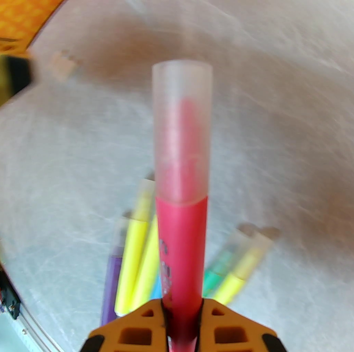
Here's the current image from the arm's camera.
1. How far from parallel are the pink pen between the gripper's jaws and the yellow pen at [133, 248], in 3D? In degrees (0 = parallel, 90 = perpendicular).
23 degrees
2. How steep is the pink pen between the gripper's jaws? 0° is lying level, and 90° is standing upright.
19 degrees
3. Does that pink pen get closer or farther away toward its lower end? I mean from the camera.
farther away
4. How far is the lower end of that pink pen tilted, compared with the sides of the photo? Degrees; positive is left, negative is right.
-1
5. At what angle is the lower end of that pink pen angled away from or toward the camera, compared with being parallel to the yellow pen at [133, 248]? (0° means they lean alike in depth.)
away from the camera by 19 degrees
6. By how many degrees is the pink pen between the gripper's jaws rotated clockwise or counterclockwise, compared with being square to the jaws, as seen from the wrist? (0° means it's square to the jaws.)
counterclockwise by 1 degree
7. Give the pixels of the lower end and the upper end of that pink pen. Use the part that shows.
[183, 351] and [180, 60]
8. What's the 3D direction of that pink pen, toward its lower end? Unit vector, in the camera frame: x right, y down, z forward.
(0.02, 0.98, 0.19)
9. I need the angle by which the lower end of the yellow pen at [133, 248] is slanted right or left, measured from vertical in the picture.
left by 12 degrees
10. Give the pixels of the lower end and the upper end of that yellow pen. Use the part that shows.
[120, 316] and [149, 179]
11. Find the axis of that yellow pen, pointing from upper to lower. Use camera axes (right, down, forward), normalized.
(-0.23, 0.96, -0.14)
